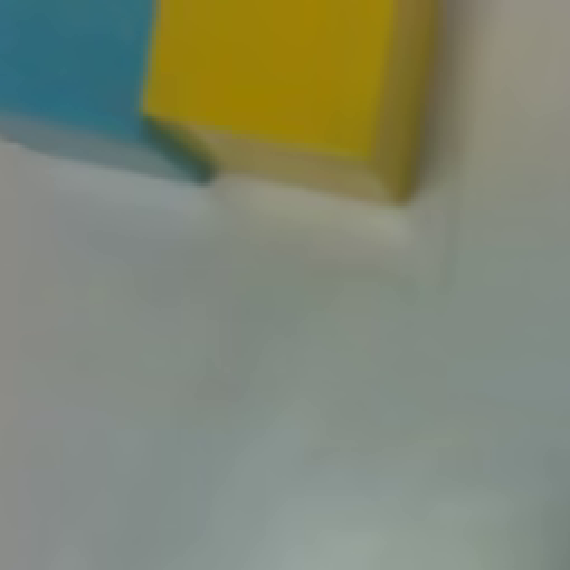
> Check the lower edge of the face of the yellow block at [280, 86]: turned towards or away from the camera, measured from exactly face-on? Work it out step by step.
Normal (right, down, forward): [-0.27, -0.23, -0.93]
Result: towards the camera
